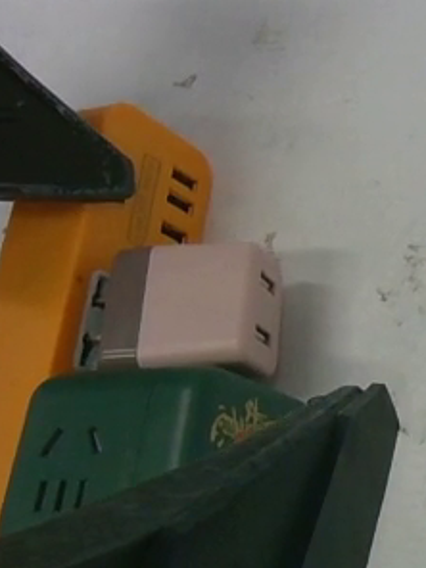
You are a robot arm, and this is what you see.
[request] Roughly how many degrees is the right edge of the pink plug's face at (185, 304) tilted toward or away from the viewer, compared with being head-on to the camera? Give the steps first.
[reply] Normal (right, down, forward): x=-0.39, y=-0.41, z=-0.83
Result: 26° toward
